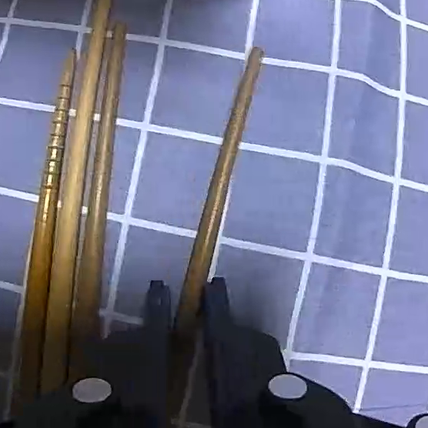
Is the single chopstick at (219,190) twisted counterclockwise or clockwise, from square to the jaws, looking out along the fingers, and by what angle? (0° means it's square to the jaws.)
16° CW
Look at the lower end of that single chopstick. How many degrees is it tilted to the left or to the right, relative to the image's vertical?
14° left
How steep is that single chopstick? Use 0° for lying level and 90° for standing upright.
0°
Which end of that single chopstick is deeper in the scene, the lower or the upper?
upper
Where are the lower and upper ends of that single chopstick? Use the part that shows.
(181,332) and (255,46)
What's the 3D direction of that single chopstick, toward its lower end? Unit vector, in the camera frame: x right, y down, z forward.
(-0.25, 0.96, -0.10)
